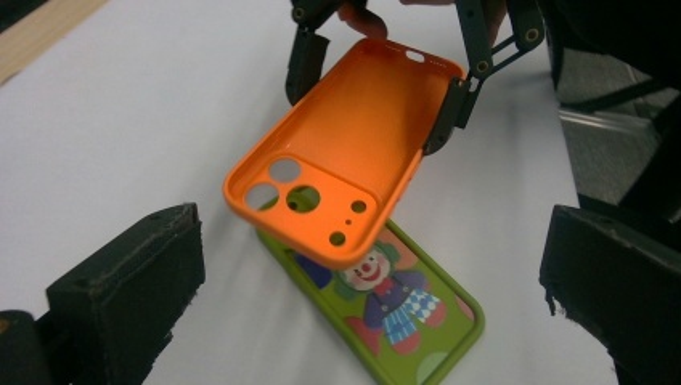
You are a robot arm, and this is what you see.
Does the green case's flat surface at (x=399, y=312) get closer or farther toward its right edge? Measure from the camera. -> farther
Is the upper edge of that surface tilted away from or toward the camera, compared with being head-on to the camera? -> away from the camera
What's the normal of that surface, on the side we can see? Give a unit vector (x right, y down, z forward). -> (0.07, -0.56, -0.82)
